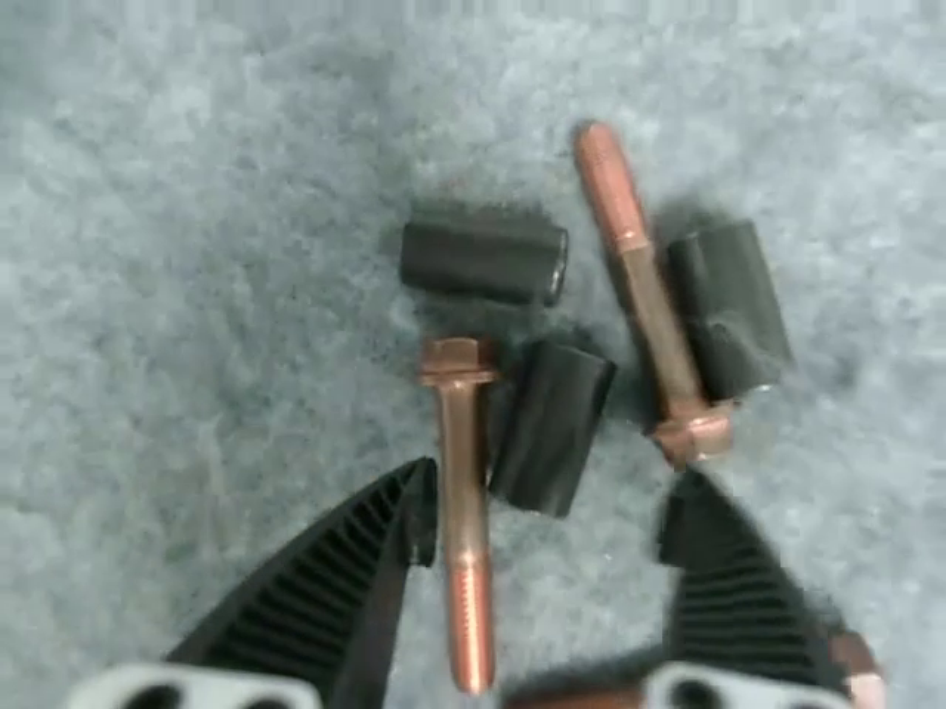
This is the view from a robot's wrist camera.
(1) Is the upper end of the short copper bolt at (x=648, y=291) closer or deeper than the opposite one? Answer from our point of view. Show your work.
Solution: Ends: upper (x=590, y=124); lower (x=706, y=457)
Axis, lower to upper (right, down, forward): (-0.26, -0.94, 0.24)
Result: Deeper
